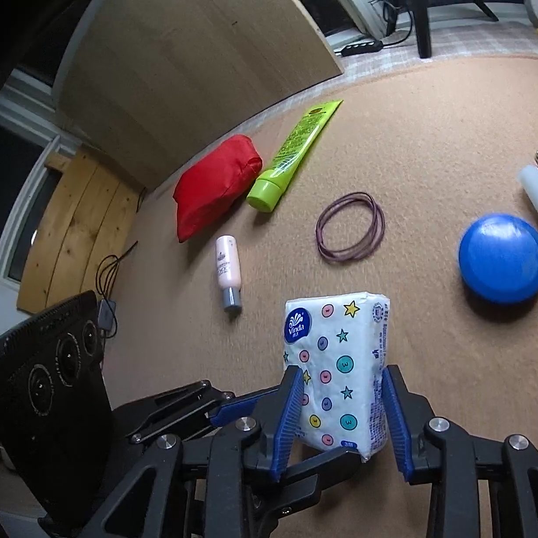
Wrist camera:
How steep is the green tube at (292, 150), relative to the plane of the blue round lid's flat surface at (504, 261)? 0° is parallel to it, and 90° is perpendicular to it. 8 degrees
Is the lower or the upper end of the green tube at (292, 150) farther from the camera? the upper end
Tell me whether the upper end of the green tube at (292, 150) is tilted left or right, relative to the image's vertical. right
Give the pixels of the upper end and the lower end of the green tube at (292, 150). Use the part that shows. (333, 95) and (256, 209)
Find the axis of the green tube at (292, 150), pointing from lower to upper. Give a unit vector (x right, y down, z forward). (0.40, -0.89, 0.21)
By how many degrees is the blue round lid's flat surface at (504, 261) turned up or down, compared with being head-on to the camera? 21 degrees up
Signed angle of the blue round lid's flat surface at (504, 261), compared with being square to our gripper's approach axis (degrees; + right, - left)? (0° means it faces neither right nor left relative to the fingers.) -32
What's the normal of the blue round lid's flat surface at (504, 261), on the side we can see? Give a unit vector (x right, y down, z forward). (-0.69, -0.31, -0.66)
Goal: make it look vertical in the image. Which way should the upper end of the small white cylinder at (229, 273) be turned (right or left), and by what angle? turn it 6 degrees right
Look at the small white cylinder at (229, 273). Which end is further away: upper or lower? the upper end
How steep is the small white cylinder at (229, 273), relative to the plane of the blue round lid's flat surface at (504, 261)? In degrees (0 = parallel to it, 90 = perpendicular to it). 4 degrees
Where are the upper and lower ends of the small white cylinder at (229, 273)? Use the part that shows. (225, 235) and (234, 312)
